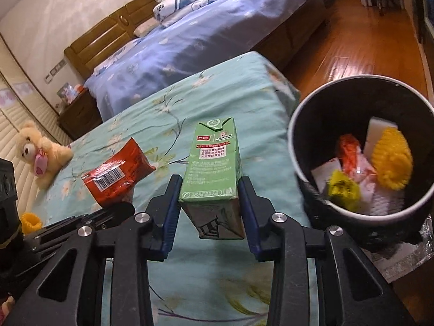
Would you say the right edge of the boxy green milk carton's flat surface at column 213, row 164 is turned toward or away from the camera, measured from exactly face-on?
Toward.
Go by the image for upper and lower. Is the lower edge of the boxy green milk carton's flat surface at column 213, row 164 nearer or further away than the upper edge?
Nearer.
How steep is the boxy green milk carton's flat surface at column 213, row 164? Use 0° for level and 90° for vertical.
19 deg.
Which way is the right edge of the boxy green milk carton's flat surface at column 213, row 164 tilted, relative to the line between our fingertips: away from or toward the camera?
Toward.
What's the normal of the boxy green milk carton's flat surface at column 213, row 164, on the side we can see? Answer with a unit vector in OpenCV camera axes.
[-0.17, -0.73, -0.67]
